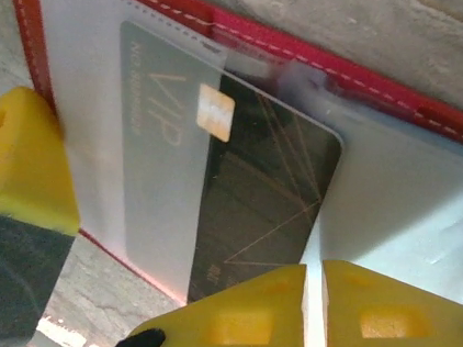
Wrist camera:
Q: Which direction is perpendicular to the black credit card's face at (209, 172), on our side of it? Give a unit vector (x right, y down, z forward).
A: (-0.54, 0.56, -0.63)
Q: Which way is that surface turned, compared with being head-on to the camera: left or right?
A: left
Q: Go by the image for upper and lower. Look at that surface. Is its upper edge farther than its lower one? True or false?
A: false
